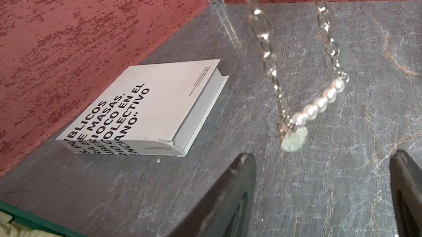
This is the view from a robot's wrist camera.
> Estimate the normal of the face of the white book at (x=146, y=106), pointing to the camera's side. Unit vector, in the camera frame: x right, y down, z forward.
[-0.47, -0.58, -0.66]
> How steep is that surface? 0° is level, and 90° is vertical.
1 deg
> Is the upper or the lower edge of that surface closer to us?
lower
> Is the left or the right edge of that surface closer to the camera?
right
